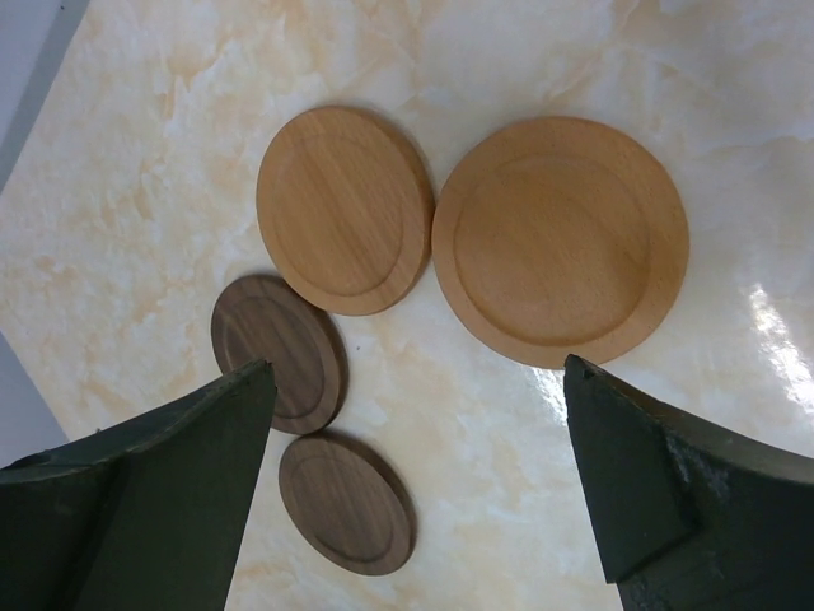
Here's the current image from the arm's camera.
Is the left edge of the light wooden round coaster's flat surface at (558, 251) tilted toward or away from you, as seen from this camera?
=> away from me
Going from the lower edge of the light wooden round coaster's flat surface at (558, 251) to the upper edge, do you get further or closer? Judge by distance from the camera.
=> closer
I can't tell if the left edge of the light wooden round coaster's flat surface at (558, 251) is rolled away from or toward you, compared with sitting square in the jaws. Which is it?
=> away from me
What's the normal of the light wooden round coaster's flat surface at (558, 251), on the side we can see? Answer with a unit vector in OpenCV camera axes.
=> x=-0.47, y=0.30, z=-0.83
